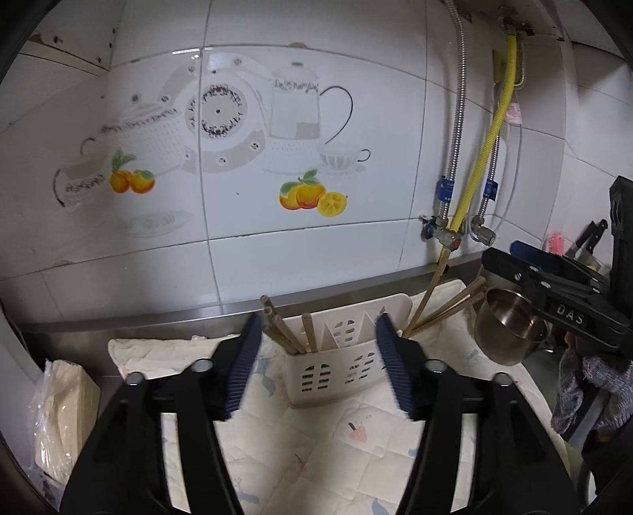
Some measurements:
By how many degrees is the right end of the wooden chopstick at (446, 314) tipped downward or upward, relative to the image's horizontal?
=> 29 degrees up
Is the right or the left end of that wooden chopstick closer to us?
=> right
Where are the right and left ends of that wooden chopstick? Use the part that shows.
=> (483, 293) and (408, 334)
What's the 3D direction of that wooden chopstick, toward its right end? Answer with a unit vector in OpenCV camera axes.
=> x=0.49, y=-0.54, z=-0.68
